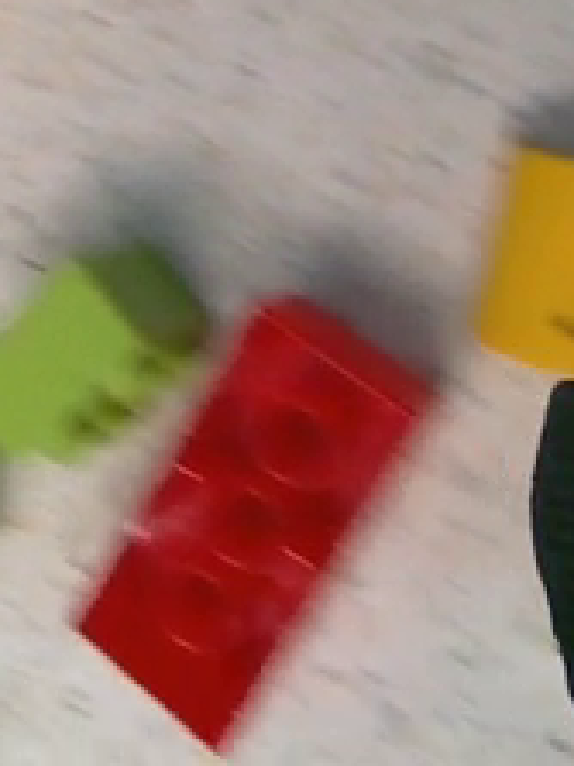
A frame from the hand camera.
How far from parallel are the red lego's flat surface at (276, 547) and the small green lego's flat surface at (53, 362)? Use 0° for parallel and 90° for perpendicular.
2°
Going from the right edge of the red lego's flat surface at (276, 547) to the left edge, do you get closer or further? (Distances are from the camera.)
further
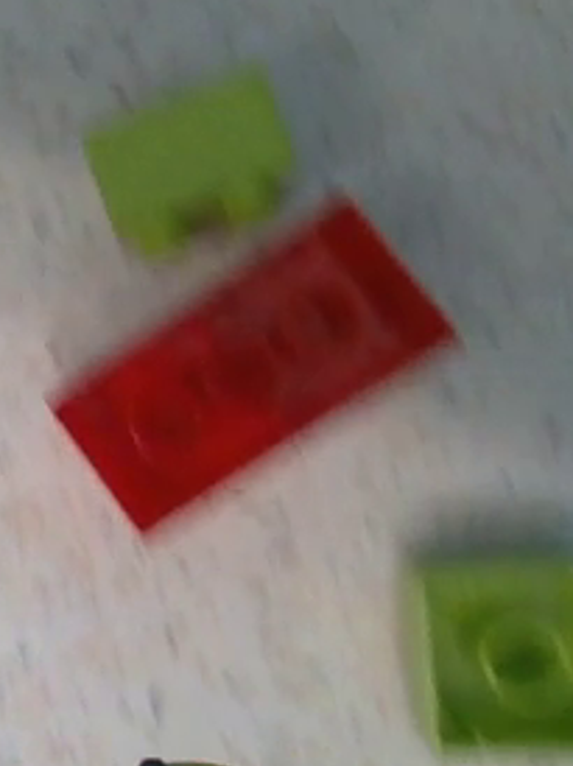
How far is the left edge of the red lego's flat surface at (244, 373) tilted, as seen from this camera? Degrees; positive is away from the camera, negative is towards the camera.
-2
